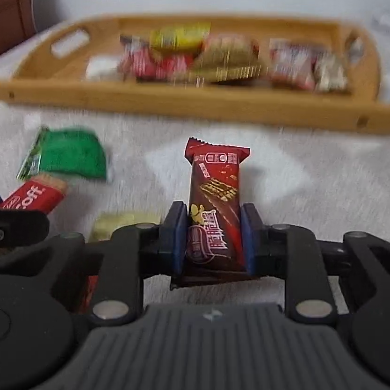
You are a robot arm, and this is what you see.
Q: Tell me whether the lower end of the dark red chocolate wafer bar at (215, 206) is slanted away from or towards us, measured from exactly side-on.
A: Towards us.
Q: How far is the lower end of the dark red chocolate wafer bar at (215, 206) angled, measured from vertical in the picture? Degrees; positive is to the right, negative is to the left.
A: -1
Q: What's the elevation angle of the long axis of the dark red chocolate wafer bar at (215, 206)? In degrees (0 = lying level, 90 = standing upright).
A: 4°.
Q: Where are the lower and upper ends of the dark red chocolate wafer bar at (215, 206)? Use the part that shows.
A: (214, 273) and (217, 138)
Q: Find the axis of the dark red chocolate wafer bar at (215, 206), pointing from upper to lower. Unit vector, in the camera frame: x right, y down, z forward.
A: [-0.06, 0.70, -0.72]
